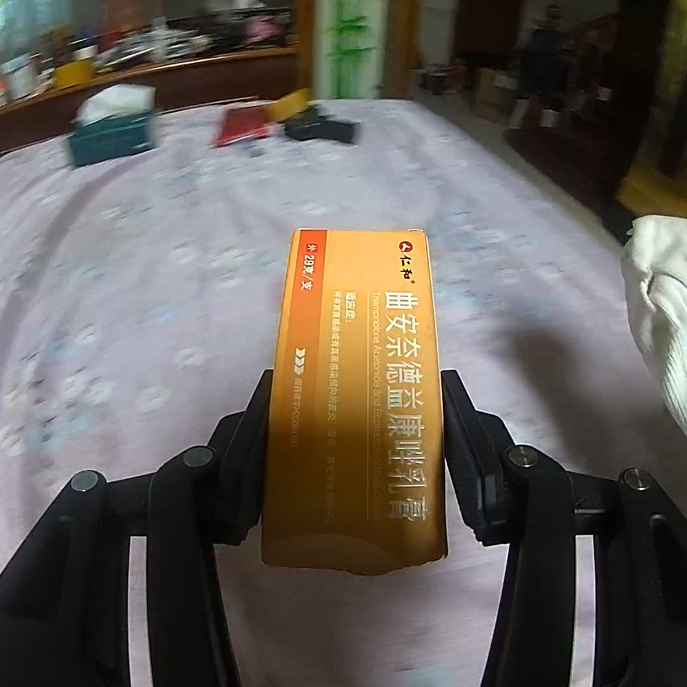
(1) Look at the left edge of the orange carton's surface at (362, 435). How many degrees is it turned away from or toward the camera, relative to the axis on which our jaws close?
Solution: Toward by 3 degrees.
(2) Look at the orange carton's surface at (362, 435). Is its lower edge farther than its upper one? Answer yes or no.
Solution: No.
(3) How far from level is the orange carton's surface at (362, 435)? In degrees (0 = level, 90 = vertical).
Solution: 12 degrees.
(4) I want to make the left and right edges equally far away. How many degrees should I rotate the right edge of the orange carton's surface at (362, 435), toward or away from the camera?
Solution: Turn it toward the camera by 4 degrees.
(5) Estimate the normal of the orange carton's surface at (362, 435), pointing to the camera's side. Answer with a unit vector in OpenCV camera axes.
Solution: [0.02, -0.49, -0.87]
